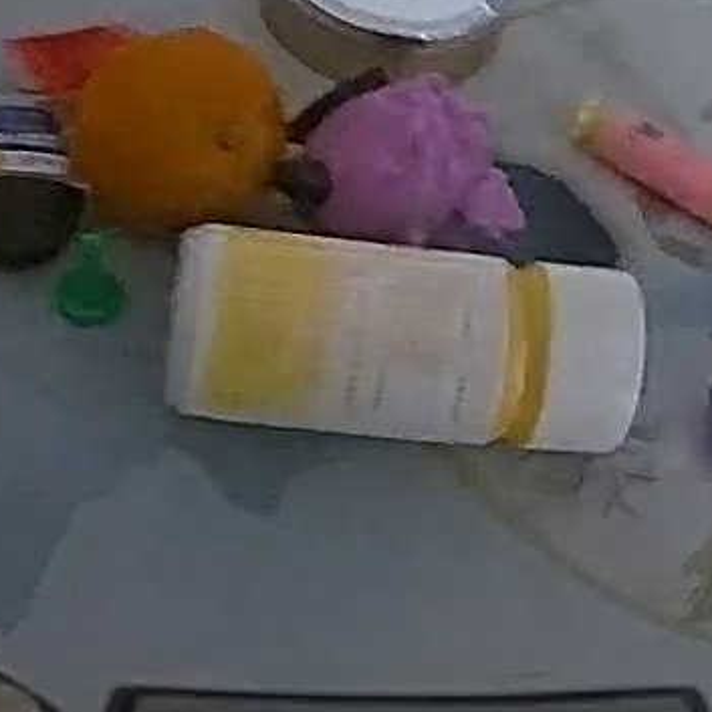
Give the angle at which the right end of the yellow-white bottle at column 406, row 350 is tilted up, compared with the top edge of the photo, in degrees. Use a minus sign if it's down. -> -7
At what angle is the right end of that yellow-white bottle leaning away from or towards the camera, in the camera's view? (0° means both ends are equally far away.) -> Away from the camera by 11°
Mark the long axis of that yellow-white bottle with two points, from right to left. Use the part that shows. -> column 643, row 375 and column 170, row 317
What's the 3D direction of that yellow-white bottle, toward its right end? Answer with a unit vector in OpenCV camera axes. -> (0.98, 0.13, 0.15)
